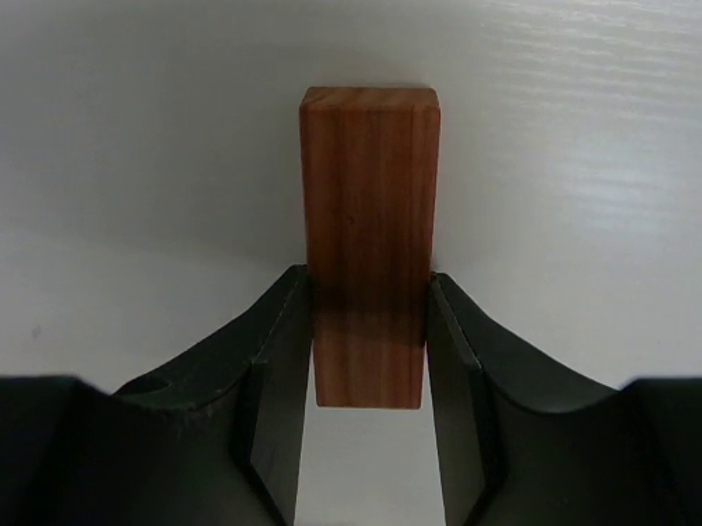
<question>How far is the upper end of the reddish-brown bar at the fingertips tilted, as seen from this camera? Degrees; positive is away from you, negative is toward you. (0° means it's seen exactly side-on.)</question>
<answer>-36</answer>
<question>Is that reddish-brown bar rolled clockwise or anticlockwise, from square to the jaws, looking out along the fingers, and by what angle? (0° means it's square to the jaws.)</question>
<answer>1 degree clockwise</answer>
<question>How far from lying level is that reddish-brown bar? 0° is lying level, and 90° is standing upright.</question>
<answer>2 degrees</answer>
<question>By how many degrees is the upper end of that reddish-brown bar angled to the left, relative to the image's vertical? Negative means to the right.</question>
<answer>-1</answer>
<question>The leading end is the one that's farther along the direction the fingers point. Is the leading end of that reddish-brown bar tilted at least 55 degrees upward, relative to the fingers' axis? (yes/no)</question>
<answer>Yes</answer>
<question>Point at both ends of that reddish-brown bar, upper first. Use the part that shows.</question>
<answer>(x=368, y=87) and (x=365, y=407)</answer>
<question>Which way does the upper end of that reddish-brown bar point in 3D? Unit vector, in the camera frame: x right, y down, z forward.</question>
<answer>(-0.01, -0.82, -0.57)</answer>
